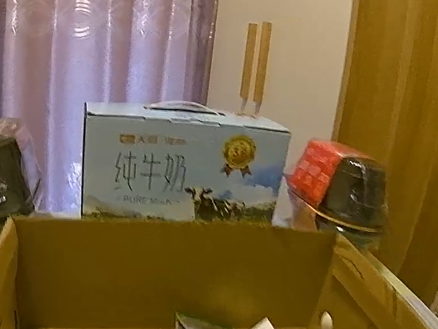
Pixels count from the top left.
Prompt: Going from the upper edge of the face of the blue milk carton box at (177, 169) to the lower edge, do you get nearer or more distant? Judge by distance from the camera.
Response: More distant.

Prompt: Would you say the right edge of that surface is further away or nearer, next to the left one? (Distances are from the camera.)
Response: Further away.

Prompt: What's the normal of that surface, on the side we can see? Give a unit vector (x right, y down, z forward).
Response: [0.30, 0.26, -0.92]

